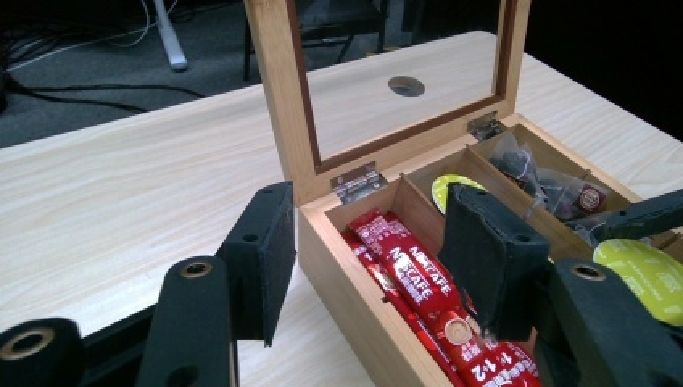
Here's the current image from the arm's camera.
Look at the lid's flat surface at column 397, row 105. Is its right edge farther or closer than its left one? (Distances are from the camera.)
farther
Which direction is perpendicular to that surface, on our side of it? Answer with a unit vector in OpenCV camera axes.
[0.53, 0.24, -0.81]
